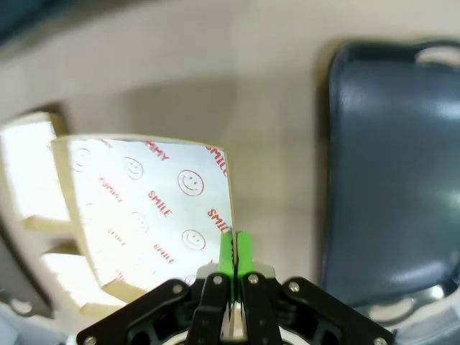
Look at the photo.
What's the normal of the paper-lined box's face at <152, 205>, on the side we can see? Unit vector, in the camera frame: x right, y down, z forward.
x=-0.22, y=0.37, z=-0.90
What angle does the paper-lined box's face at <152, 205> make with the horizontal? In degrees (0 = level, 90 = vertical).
10°.
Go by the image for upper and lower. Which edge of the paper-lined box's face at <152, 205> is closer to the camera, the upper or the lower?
Upper.
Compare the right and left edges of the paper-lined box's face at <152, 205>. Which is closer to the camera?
Right.
